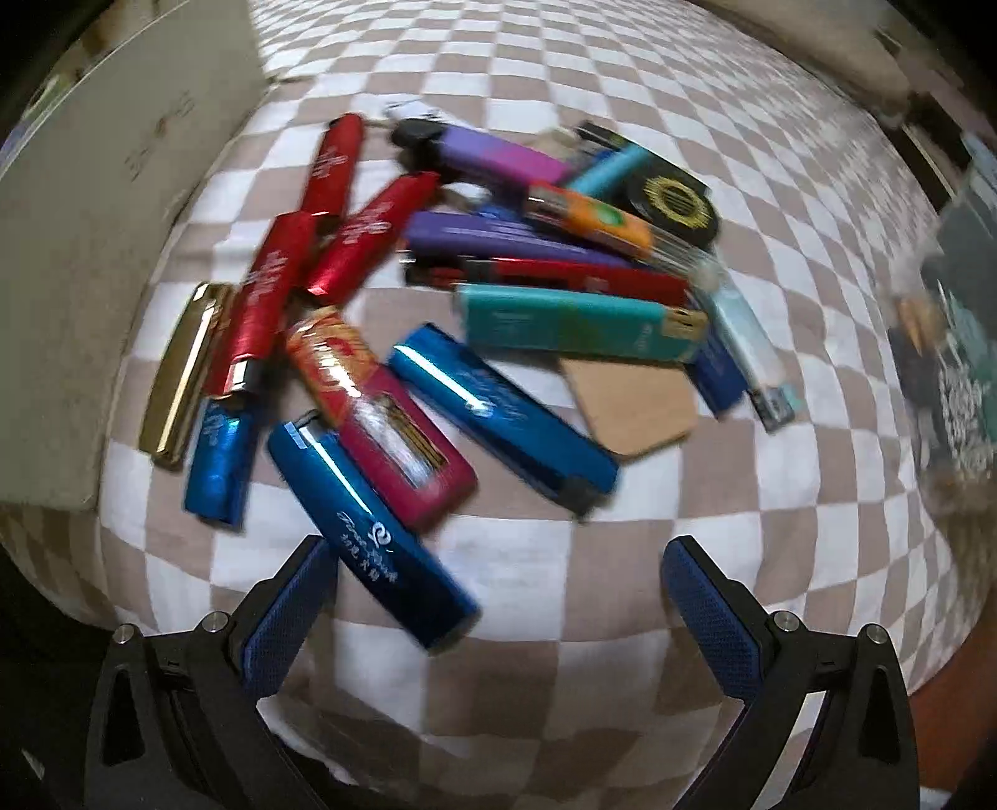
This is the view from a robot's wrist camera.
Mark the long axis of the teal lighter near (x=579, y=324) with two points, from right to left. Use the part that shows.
(x=705, y=343) and (x=452, y=313)
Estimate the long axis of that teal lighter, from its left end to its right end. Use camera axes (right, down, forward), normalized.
x=1.00, y=0.06, z=0.08
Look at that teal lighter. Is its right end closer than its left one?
Nope.
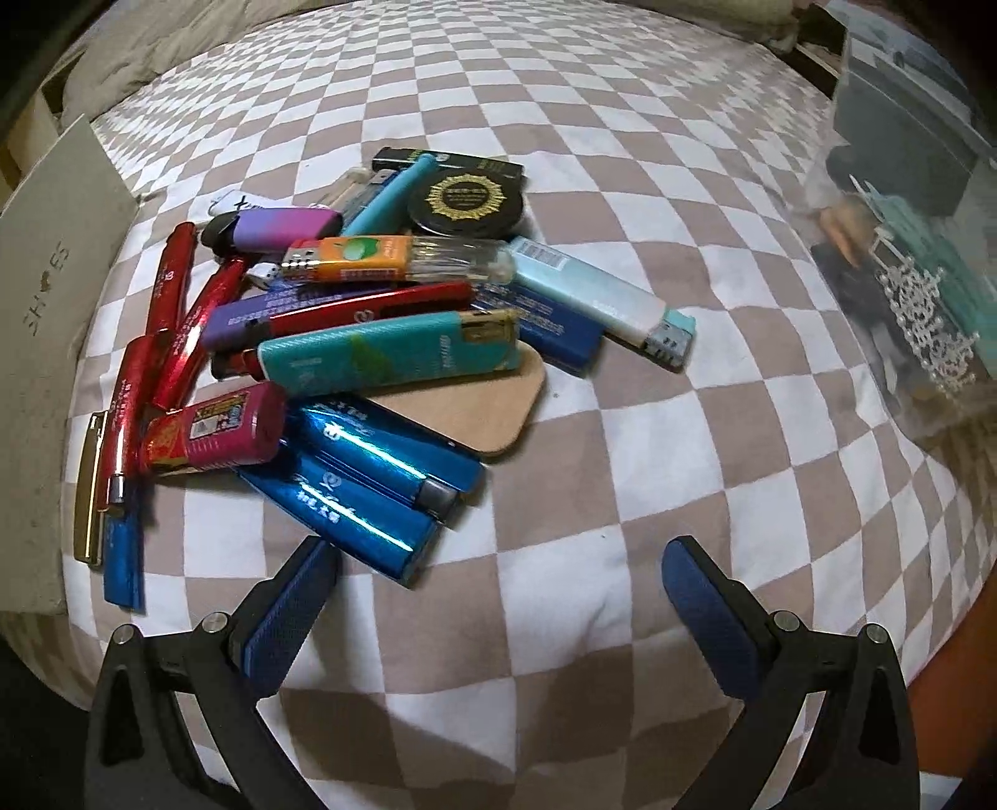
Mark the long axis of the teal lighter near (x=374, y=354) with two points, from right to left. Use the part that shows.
(x=518, y=341) and (x=232, y=375)
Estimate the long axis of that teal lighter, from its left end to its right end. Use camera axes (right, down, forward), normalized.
x=0.98, y=-0.09, z=0.15
